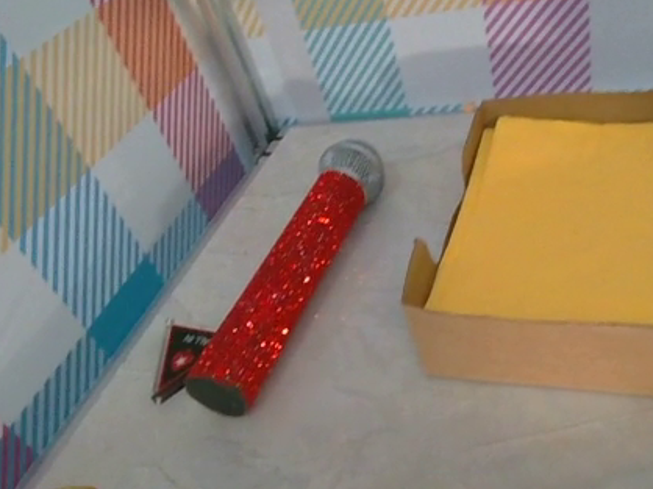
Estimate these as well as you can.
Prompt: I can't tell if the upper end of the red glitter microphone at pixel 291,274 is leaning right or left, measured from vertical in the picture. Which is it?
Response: right

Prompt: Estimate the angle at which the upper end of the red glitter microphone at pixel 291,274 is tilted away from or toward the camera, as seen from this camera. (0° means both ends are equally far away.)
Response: away from the camera by 36°

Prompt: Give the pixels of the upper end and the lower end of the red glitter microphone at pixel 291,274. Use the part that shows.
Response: 372,146 and 206,407

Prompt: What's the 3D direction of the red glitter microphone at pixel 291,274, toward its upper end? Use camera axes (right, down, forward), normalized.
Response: [0.41, -0.67, 0.62]

